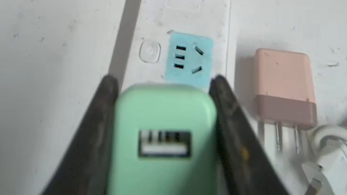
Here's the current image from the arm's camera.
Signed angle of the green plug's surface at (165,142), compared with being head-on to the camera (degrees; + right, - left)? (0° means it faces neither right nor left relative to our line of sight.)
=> 5
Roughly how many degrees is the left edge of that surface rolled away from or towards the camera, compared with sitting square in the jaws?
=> towards by 3°
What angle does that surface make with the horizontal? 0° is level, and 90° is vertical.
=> 25°
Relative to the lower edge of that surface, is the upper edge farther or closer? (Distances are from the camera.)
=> closer
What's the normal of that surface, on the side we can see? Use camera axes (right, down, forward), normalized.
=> x=0.10, y=0.25, z=-0.96
